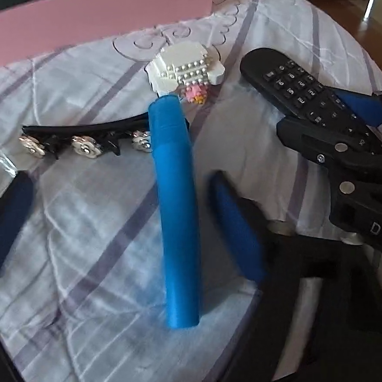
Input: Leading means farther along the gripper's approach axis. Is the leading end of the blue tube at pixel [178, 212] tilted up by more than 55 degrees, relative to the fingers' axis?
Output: no
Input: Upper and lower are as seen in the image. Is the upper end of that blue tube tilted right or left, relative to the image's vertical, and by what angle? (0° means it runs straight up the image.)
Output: left by 6 degrees
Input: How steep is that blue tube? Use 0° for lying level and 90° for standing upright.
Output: 10 degrees
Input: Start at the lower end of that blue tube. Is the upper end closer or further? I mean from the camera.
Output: further
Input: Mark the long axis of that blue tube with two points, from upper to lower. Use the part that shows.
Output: [163, 96] and [186, 327]
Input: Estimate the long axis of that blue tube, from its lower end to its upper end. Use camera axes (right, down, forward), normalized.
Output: [-0.14, -0.96, 0.23]
